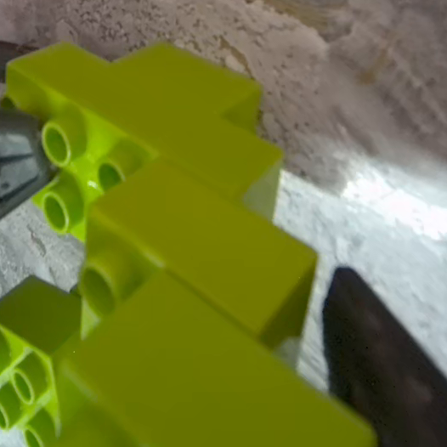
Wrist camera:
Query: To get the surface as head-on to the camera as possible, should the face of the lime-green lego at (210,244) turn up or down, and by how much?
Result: Turn it 40° down.
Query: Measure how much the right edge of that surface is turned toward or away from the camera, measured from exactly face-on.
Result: 7° away.
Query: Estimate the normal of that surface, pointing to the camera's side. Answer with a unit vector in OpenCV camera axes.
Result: [0.10, -0.66, -0.75]
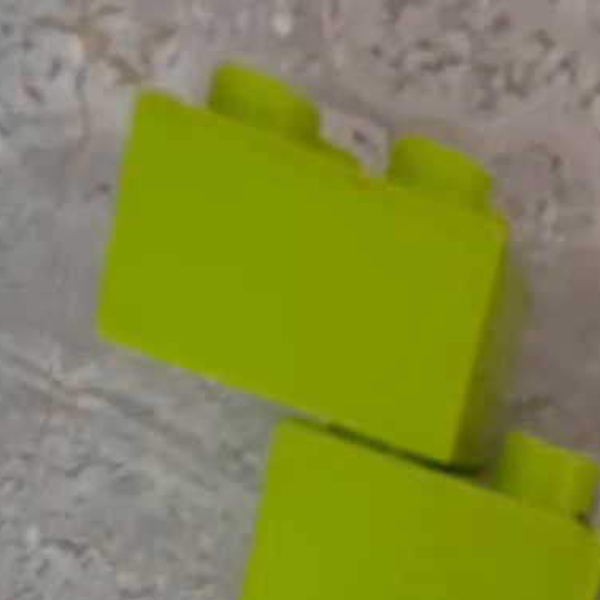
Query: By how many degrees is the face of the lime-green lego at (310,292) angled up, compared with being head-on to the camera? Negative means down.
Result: 8
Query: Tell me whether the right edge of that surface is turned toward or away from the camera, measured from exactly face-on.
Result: Toward.
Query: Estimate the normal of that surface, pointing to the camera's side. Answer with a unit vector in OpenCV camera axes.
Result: [-0.24, -0.12, -0.96]
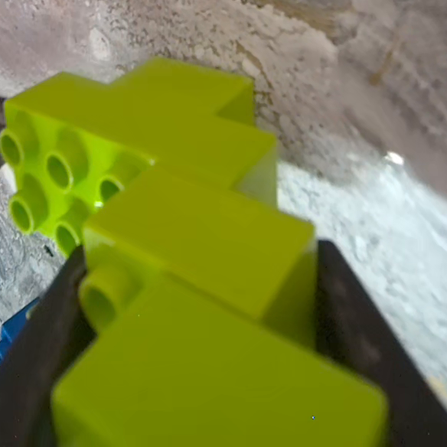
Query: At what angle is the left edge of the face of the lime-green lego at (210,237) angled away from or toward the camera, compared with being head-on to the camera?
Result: 2° away.
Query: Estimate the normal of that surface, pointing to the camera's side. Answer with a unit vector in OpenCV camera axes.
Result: [-0.01, -0.72, -0.69]
